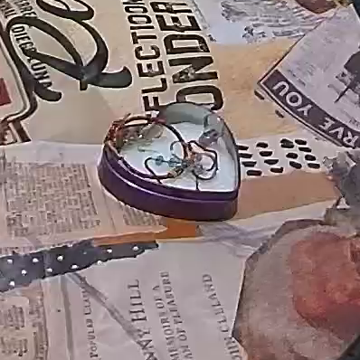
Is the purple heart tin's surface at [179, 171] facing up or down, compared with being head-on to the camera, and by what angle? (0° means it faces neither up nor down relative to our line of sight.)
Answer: 36 degrees up
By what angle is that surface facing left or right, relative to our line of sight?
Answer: 8 degrees right
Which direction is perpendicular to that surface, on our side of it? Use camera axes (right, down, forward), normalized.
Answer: x=0.11, y=-0.58, z=-0.81
